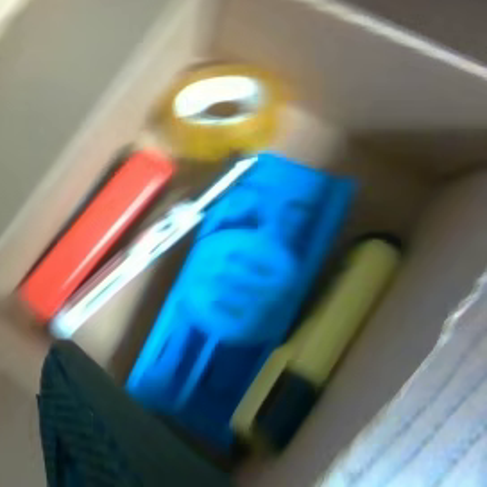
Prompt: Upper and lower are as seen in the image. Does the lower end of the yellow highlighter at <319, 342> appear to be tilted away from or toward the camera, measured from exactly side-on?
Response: Toward

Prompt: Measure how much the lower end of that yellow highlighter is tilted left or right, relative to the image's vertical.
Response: 35 deg left

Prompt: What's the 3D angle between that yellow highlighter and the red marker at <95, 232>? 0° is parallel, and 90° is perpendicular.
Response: 21 deg

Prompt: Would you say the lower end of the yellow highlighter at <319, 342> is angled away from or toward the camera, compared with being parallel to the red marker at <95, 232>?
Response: Toward

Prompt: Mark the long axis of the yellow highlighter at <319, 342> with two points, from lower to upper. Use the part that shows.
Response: <248, 443> and <392, 238>

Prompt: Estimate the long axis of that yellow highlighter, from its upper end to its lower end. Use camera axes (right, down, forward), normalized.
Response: x=-0.52, y=0.75, z=-0.40

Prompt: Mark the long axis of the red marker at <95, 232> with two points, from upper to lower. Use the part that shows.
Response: <164, 155> and <29, 307>

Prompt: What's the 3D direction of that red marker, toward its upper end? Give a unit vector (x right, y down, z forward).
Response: x=0.64, y=-0.76, z=0.07

